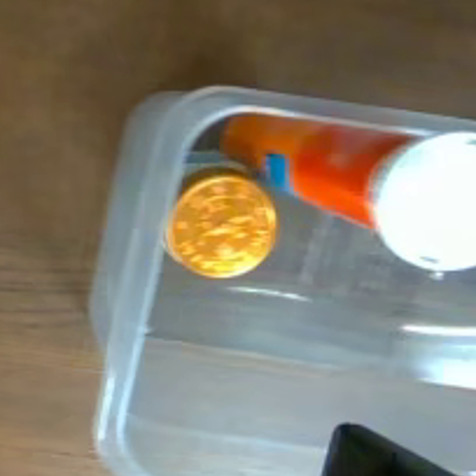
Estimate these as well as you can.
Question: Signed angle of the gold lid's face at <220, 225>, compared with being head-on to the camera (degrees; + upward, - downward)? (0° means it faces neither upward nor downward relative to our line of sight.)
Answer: -16

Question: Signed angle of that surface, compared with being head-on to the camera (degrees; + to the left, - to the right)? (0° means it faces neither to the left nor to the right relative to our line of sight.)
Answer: -18

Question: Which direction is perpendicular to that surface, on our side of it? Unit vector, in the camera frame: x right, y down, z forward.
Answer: [0.31, 0.28, -0.91]

